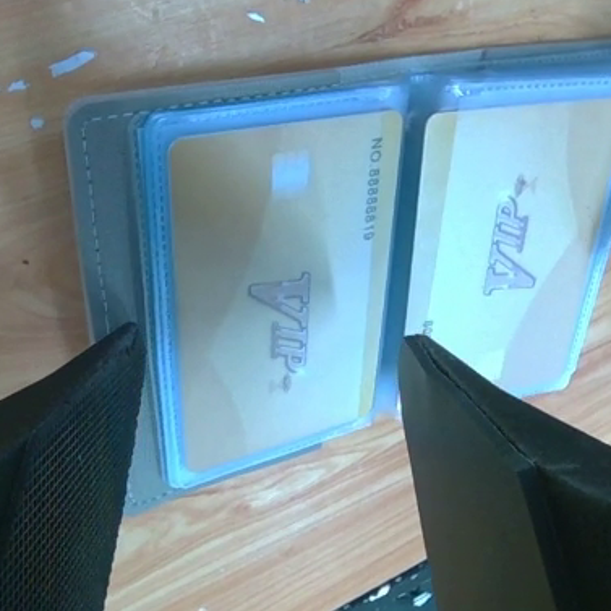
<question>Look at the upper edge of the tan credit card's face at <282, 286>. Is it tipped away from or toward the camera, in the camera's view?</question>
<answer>toward</answer>
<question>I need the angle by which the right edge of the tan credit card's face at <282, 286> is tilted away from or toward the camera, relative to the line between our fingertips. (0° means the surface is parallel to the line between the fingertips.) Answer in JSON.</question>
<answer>{"direction": "away", "degrees": 24}</answer>
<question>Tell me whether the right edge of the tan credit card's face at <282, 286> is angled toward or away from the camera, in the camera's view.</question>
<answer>away</answer>
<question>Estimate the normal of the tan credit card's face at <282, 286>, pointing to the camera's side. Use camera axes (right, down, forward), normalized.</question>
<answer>(0.42, 0.48, -0.77)</answer>
